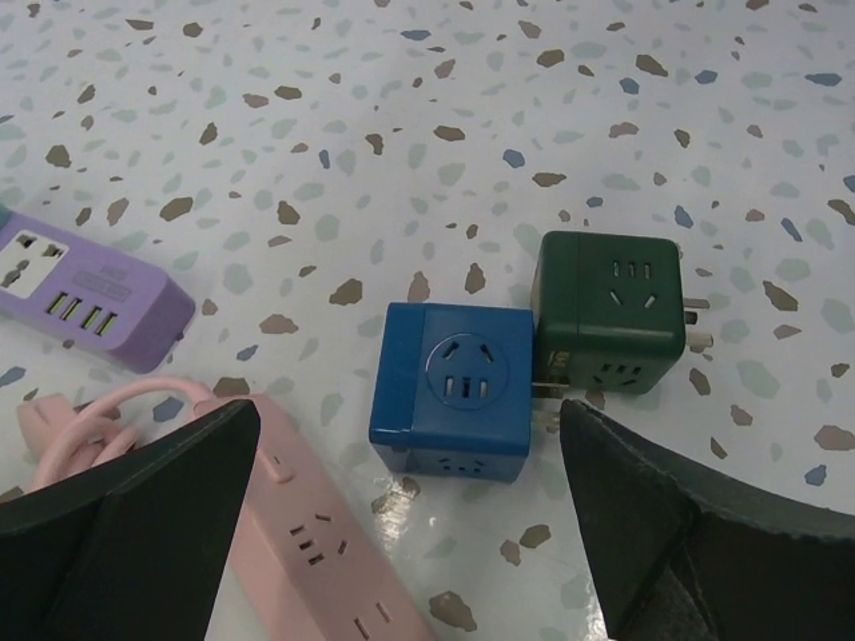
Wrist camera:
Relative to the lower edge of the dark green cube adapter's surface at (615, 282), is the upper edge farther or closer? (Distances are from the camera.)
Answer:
farther
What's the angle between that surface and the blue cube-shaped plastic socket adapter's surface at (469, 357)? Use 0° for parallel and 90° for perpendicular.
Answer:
2°
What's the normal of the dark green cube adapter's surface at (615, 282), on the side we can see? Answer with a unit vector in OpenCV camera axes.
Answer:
[-0.09, -0.43, -0.90]
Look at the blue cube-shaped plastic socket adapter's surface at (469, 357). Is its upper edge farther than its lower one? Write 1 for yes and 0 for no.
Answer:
1
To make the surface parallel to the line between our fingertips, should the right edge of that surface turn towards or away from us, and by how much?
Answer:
turn it 4° away from us
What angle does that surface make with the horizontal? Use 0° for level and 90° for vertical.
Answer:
2°
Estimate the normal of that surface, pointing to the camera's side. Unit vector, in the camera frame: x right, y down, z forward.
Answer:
[-0.06, -0.41, -0.91]
